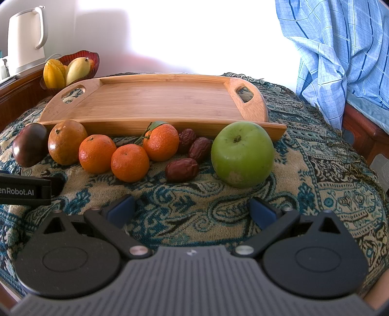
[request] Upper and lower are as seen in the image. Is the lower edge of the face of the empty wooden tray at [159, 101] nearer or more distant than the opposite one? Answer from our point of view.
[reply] Nearer.
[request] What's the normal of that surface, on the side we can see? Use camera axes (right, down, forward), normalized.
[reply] [0.05, -0.78, -0.62]
